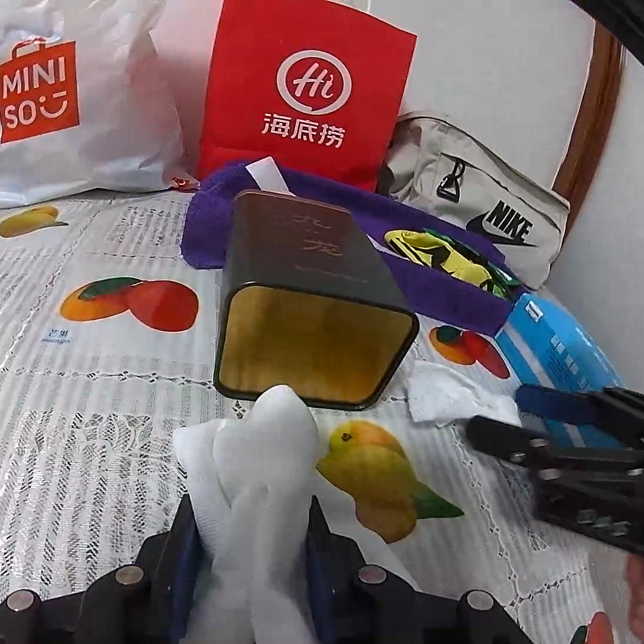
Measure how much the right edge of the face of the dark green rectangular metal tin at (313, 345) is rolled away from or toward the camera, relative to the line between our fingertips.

0 degrees

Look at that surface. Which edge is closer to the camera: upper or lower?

Upper

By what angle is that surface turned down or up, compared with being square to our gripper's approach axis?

35 degrees down

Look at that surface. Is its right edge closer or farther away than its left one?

Farther away

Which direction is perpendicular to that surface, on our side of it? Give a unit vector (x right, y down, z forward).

x=0.15, y=0.60, z=-0.79

